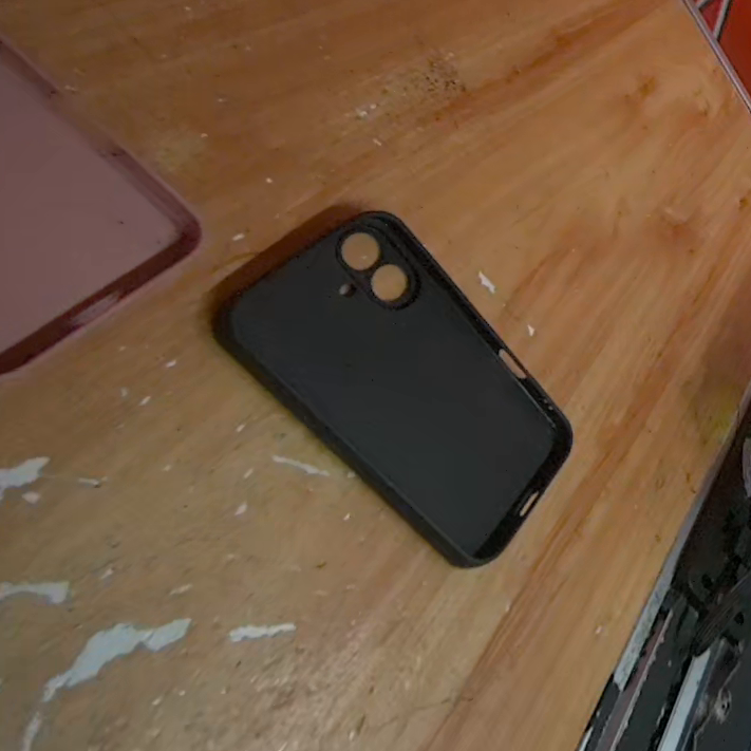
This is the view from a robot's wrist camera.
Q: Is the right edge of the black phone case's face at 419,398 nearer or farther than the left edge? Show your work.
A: Normal (right, down, forward): [0.53, -0.18, -0.83]
Result: farther
